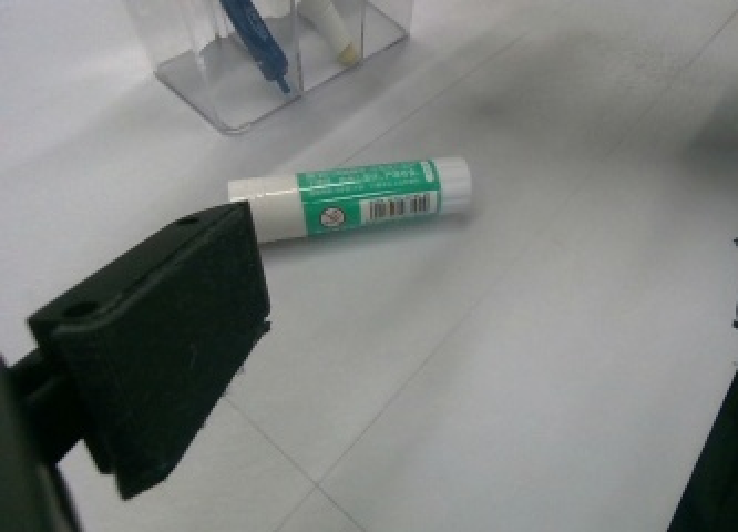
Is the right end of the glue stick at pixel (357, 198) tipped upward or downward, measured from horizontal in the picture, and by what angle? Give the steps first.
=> Ends: right (471, 184); left (232, 214)
Result: Up by 7 deg.
